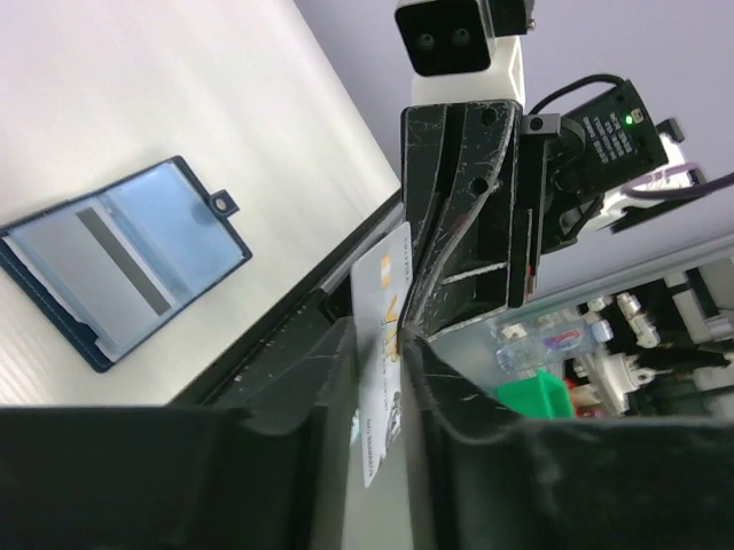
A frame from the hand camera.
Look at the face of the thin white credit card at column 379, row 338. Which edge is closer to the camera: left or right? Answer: The left edge
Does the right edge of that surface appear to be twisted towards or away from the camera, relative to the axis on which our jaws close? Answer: Away from the camera
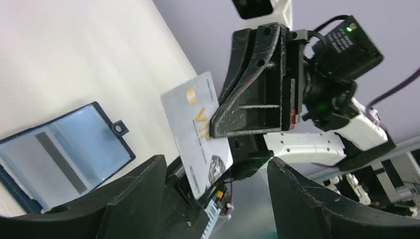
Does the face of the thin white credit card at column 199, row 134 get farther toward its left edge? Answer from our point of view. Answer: No
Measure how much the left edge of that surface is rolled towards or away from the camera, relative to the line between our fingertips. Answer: 51° towards the camera
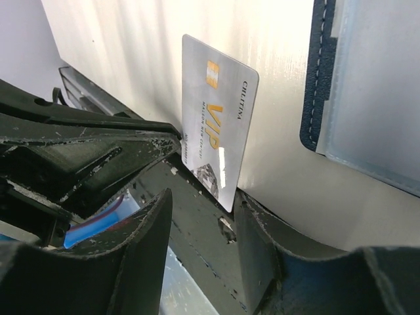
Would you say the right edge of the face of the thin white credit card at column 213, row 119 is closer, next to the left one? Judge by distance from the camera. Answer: Yes
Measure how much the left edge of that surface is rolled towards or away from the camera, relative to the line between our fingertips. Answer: 54° away from the camera
